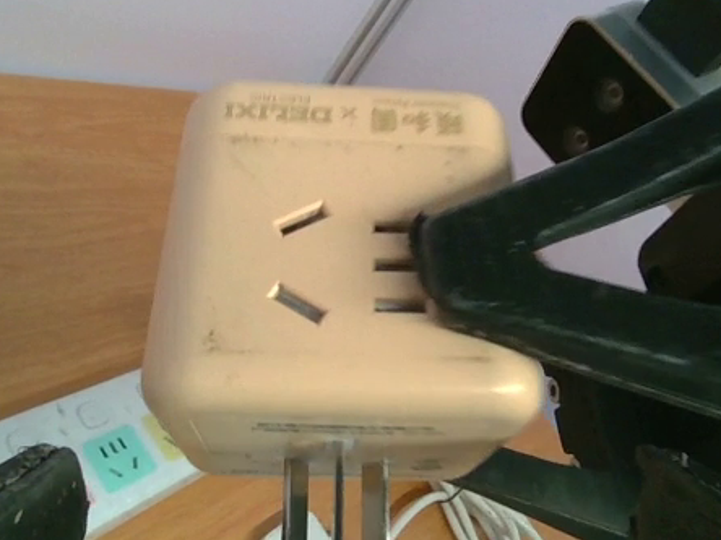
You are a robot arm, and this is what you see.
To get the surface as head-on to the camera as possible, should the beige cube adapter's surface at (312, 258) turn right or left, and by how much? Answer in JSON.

{"turn": "none", "degrees": 0}

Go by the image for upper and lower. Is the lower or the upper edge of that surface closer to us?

Lower.

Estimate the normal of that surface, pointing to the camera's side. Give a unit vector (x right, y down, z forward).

[0.07, -0.45, -0.89]

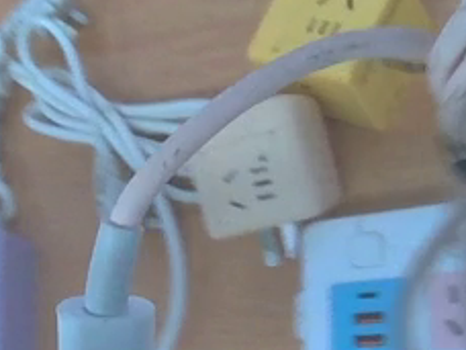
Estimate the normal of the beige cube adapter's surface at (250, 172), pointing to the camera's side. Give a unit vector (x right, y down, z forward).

[-0.32, 0.07, -0.95]

